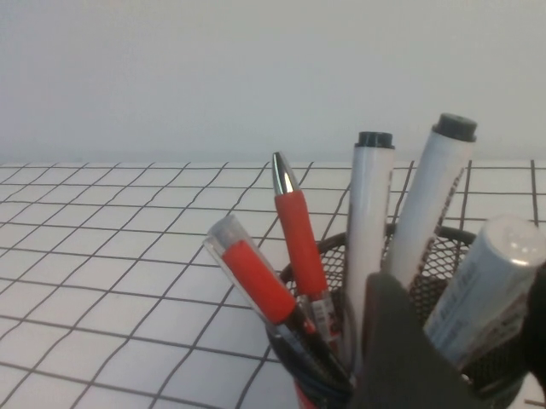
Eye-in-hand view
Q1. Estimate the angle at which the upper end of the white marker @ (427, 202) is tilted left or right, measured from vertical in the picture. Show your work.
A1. Ends: upper (460, 117); lower (396, 283)
Result: 21° right.

